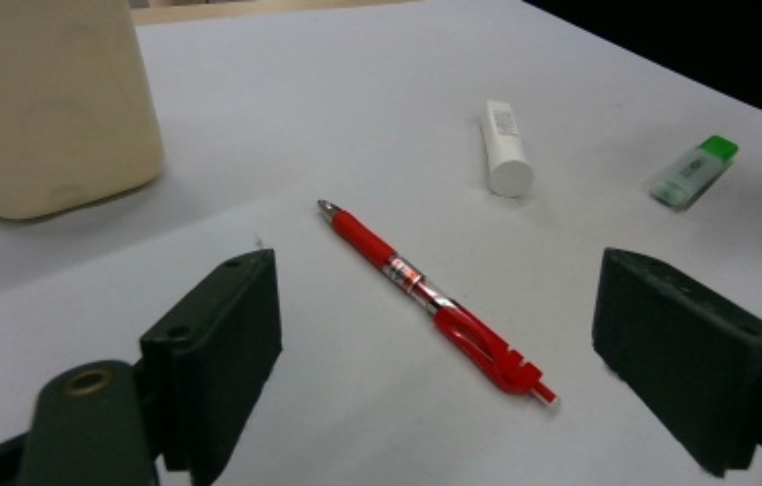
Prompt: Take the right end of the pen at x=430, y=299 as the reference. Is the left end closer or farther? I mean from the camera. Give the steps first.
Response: Ends: left x=320, y=200; right x=550, y=406
Axis, right to left (right, down, forward): [-0.67, -0.59, 0.46]
Result: Farther.

